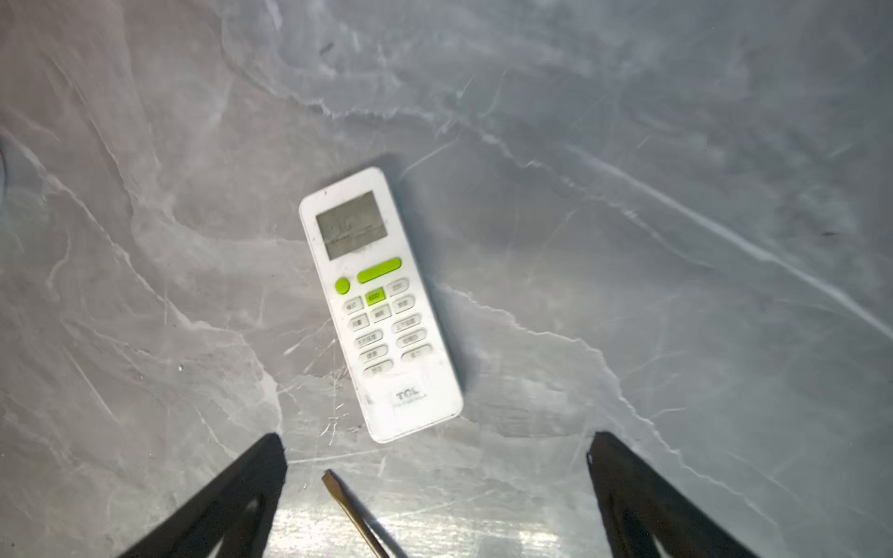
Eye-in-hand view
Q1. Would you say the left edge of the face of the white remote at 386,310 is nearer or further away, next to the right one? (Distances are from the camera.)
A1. further away

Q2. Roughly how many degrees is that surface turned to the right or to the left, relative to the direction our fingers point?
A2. to the left by 9°

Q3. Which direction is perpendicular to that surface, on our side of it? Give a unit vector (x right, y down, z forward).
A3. (-0.09, -0.05, -0.99)

